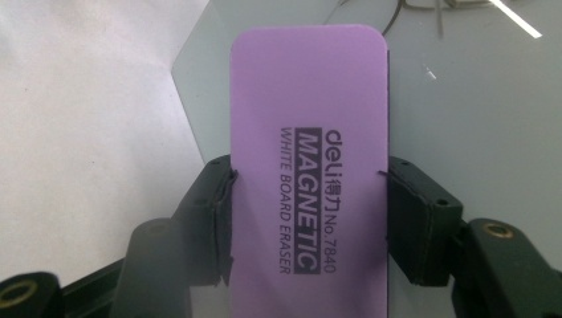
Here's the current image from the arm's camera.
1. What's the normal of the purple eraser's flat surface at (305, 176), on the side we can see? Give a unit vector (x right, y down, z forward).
x=-0.13, y=0.01, z=-0.99
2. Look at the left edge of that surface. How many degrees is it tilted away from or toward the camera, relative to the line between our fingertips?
8 degrees away
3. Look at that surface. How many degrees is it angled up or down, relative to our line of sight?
4 degrees down
